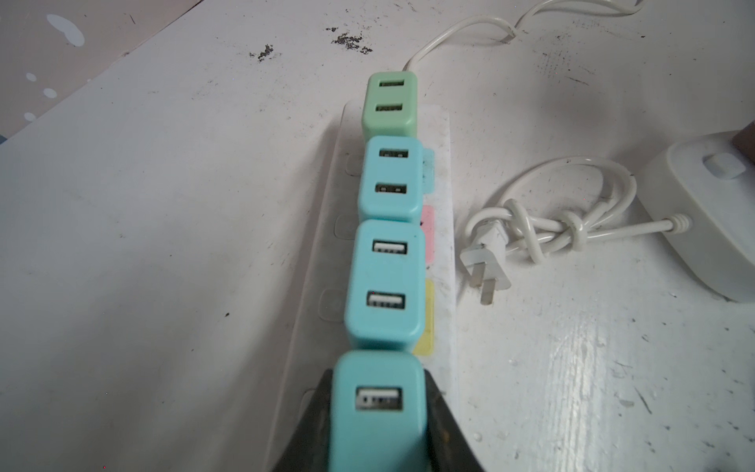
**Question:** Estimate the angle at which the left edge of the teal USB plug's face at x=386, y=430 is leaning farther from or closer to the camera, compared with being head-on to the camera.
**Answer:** 2 degrees closer to the camera

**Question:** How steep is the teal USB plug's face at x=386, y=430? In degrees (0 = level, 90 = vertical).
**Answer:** 3 degrees

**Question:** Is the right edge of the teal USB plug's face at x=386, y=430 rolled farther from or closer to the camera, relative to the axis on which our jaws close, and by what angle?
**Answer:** 1 degree closer to the camera

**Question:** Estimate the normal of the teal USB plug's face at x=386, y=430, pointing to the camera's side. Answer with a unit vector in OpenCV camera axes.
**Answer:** (0.00, -0.41, -0.91)

